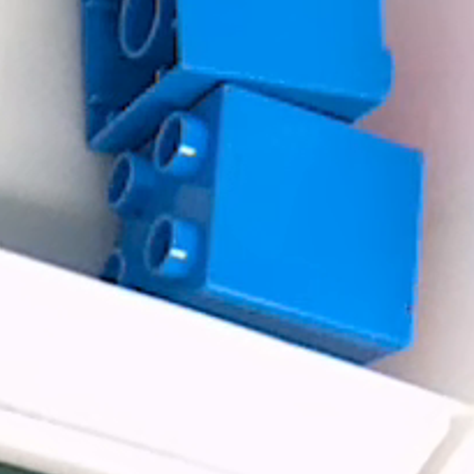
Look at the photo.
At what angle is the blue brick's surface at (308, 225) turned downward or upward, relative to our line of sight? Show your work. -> Normal (right, down, forward): (0.52, -0.24, -0.82)
Result: Upward by 17 degrees
